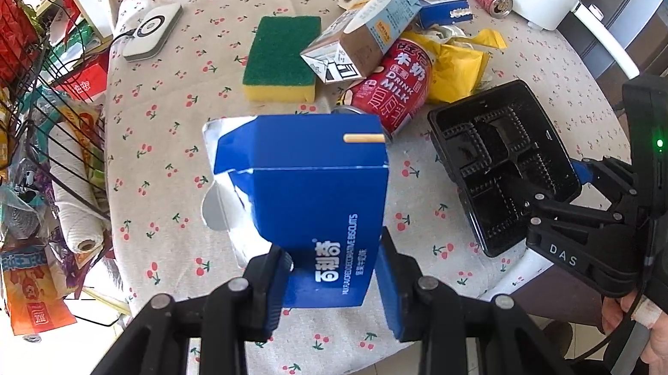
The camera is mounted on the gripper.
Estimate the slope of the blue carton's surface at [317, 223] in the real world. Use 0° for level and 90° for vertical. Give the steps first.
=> Normal (right, down, forward): [0.06, 0.53, -0.85]
Up: [0.06, -0.29, -0.96]
Result: 48 degrees
